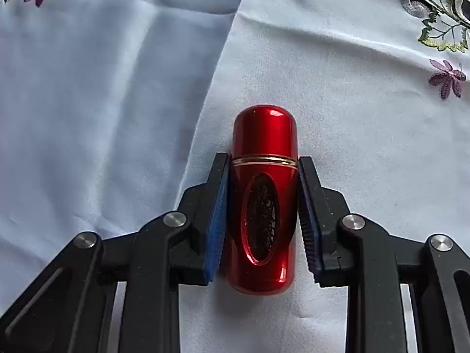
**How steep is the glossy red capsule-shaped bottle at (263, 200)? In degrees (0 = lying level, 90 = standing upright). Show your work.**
Ends: upper (266, 105); lower (258, 294)
Axis, lower to upper (right, down, forward): [0.06, -1.00, 0.07]
Up: [0.04, -0.15, -0.99]
Result: 5 deg

